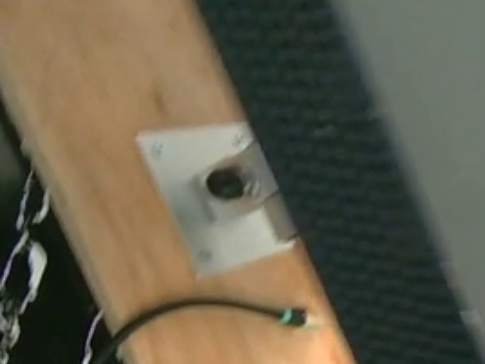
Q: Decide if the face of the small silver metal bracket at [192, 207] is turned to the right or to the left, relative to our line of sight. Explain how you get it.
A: Normal (right, down, forward): (0.63, -0.36, -0.68)
Result: right
